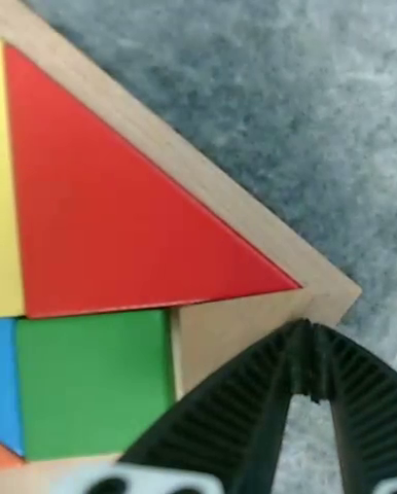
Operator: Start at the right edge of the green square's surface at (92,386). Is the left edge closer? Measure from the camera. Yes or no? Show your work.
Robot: Normal (right, down, forward): x=-0.24, y=-0.01, z=-0.97
Result: no
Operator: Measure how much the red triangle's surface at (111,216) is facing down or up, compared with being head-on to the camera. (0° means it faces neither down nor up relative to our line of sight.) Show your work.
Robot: Normal (right, down, forward): x=-0.21, y=-0.01, z=-0.98
Result: 4 deg up
